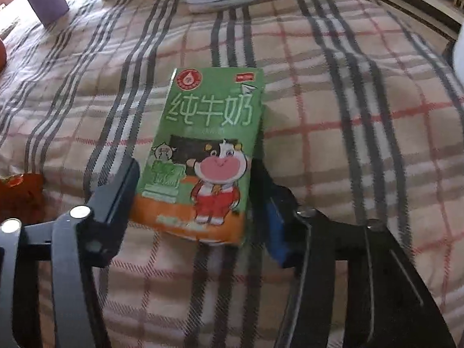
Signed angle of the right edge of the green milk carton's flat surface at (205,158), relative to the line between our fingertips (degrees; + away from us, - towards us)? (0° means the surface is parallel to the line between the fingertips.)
-15
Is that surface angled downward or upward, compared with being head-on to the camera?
upward
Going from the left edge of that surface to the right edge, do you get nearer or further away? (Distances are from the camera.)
nearer
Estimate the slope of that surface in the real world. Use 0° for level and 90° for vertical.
6°
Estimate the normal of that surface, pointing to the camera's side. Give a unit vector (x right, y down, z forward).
x=-0.10, y=-0.28, z=-0.96
